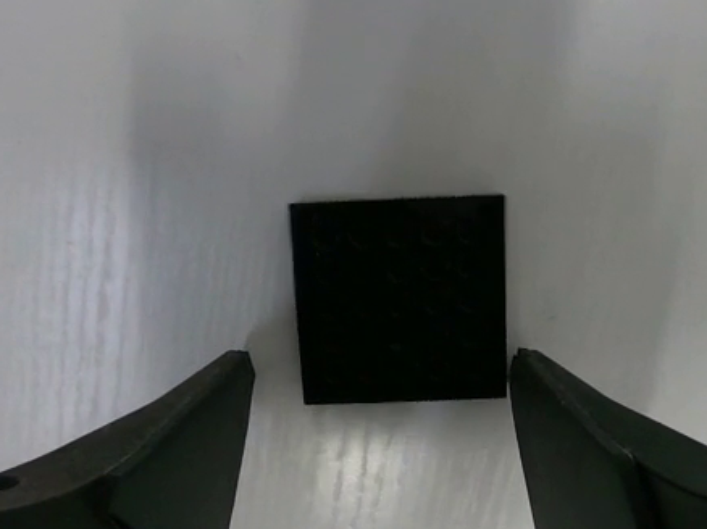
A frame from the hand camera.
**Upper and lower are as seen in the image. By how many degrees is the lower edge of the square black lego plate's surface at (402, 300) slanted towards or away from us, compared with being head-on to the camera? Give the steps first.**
Normal (right, down, forward): (-0.07, 0.21, -0.98)
Result: away from us by 15°

